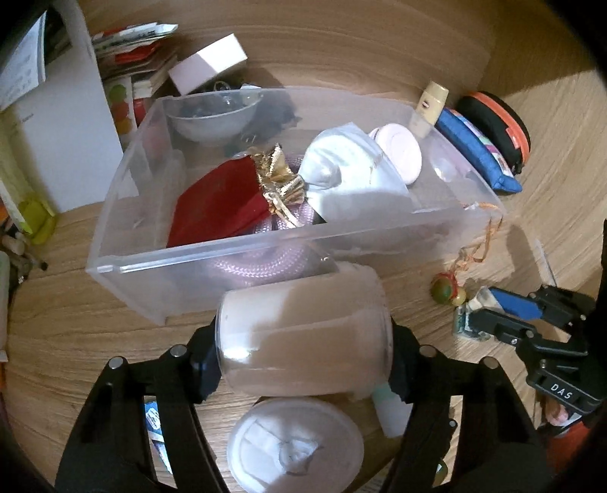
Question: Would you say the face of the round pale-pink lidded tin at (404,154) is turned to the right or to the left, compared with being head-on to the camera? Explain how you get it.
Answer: Normal (right, down, forward): [0.40, 0.10, -0.91]
Result: to the right

